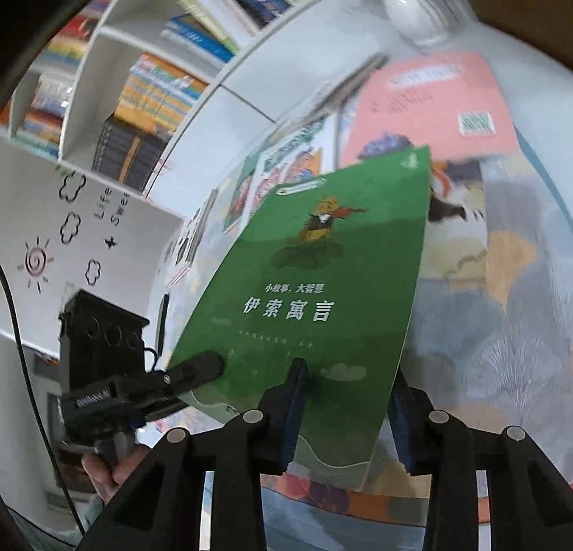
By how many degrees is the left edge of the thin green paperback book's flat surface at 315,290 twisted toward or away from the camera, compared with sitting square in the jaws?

22° away from the camera

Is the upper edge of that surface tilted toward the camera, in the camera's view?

no

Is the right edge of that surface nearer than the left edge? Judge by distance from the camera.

yes

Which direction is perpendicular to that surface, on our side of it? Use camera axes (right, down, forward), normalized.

(-0.52, -0.58, -0.63)

